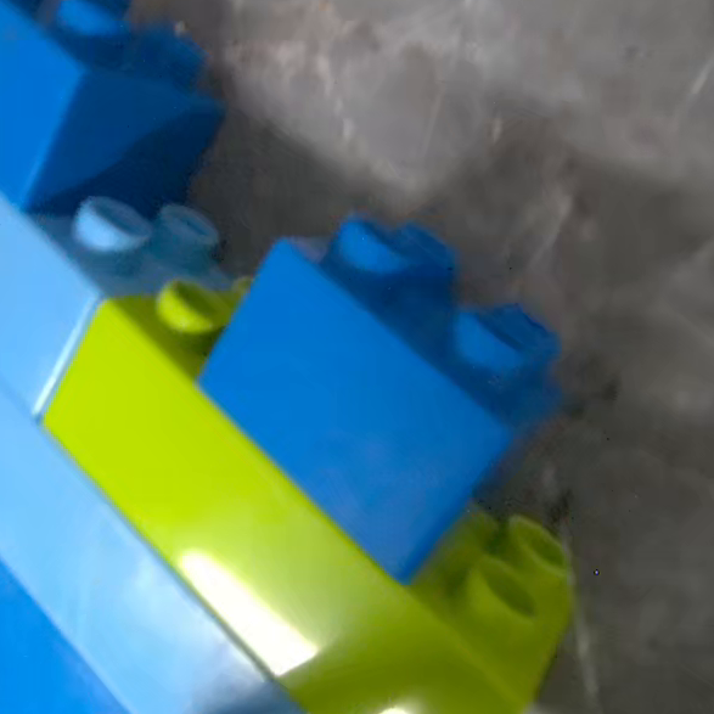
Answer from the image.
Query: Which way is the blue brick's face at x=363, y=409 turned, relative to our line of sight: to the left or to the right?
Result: left
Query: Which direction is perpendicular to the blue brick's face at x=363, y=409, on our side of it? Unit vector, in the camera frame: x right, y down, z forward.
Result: x=-0.34, y=0.05, z=-0.94
